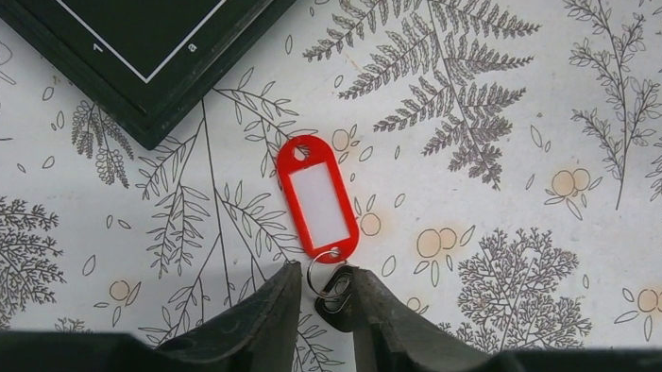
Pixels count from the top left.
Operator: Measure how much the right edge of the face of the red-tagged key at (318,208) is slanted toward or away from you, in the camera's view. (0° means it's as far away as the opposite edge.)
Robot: 3 degrees away.
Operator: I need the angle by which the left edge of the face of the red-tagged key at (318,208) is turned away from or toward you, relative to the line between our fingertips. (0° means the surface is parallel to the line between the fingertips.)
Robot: 4 degrees toward.
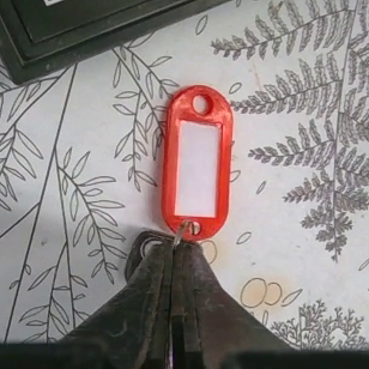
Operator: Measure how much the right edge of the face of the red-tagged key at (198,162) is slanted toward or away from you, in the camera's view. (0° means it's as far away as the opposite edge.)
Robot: 19 degrees away.
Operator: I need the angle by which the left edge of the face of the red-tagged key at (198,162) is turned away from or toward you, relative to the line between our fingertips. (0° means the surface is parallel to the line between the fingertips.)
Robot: 18 degrees toward.
